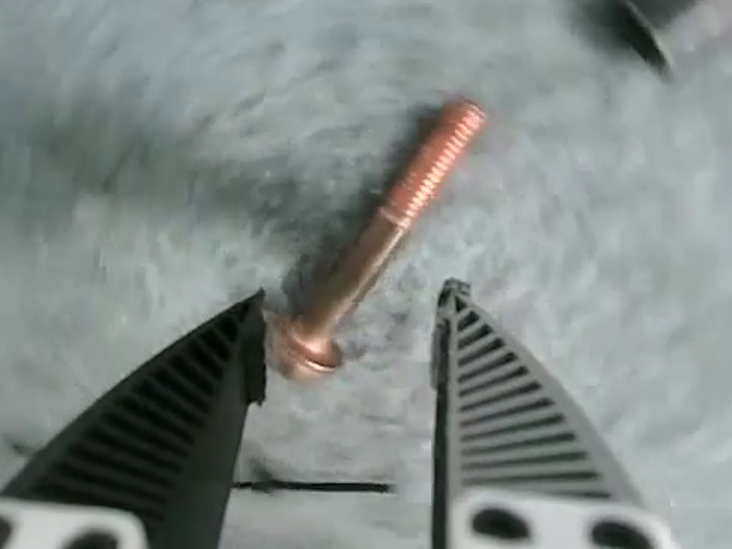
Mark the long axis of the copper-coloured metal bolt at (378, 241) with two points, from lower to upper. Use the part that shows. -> (285, 376) and (474, 104)
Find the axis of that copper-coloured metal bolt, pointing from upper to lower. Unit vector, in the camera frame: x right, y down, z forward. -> [-0.54, 0.77, 0.34]
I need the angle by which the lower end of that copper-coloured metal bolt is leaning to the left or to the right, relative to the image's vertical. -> Left by 35 deg.
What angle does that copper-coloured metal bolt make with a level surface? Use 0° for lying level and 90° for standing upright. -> 0 deg.
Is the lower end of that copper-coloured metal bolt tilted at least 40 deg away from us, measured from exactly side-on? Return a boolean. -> False
